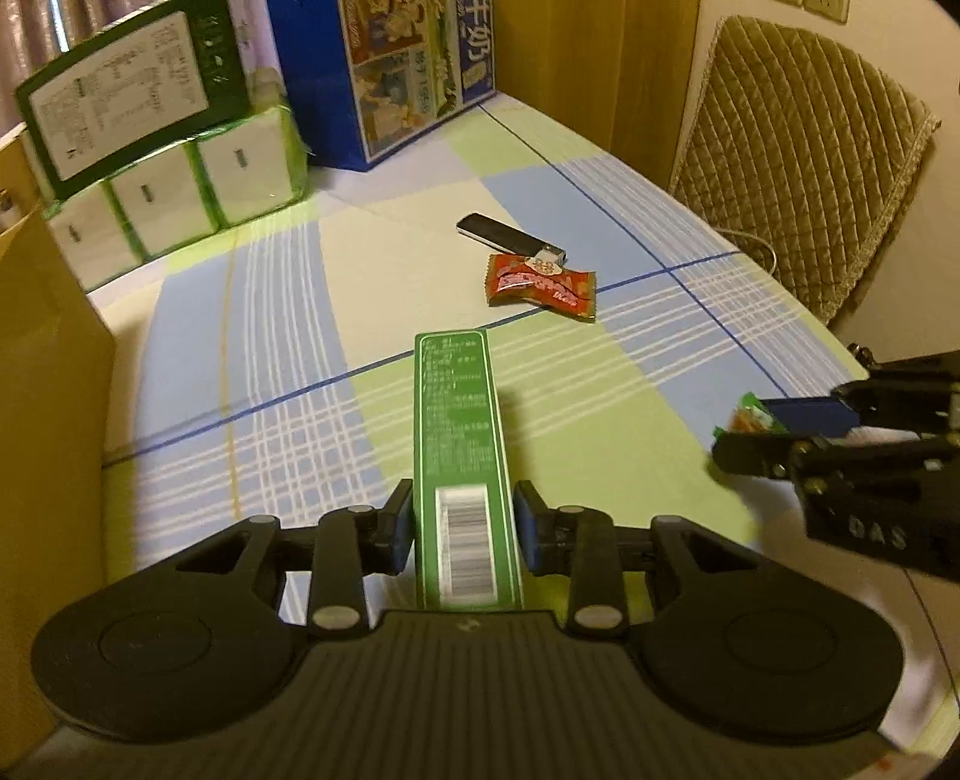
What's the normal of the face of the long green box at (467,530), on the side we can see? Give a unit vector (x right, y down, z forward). (-0.03, -0.68, -0.73)
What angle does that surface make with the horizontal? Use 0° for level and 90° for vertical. 7 degrees
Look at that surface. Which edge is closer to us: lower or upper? The lower edge
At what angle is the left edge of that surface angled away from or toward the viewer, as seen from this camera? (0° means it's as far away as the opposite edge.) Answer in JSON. {"direction": "away", "degrees": 3}
